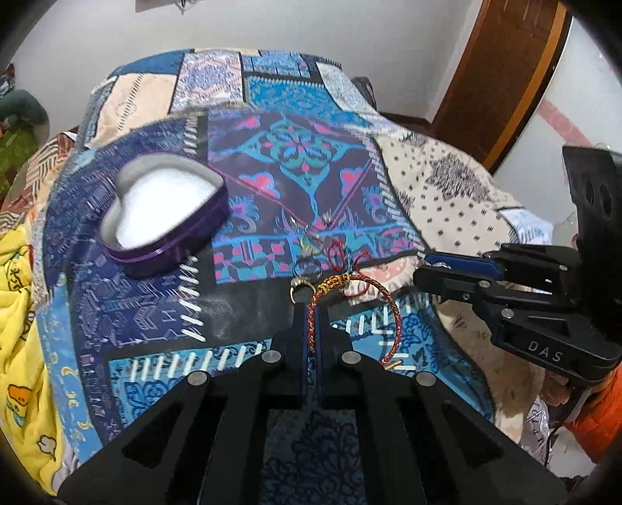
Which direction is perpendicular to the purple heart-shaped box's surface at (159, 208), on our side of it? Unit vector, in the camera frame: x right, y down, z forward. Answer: x=0.17, y=-0.48, z=-0.86
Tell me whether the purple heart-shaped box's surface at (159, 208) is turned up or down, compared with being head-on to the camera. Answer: up
